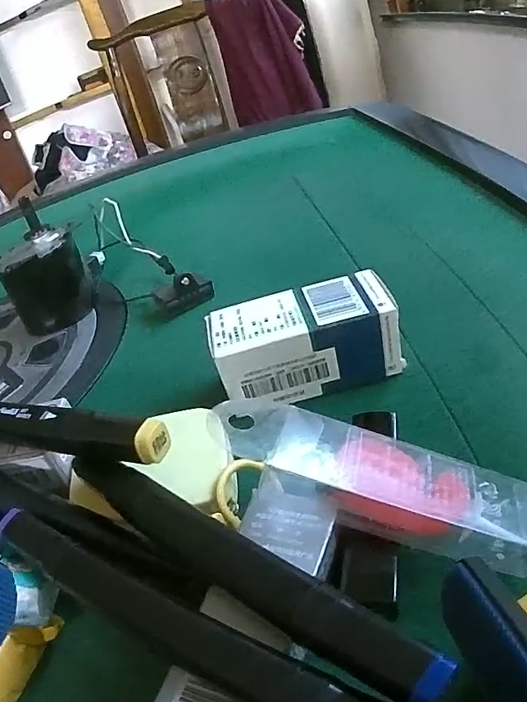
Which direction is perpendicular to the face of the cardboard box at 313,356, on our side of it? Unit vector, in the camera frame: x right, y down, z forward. (0.15, 0.54, -0.83)
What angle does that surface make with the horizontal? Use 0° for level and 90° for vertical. 87 degrees
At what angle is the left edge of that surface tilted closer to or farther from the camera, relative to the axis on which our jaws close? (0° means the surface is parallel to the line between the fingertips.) 5 degrees closer to the camera
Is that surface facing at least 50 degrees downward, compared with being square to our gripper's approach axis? no
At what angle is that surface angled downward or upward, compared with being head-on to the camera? 34 degrees downward
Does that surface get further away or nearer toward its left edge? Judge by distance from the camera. nearer
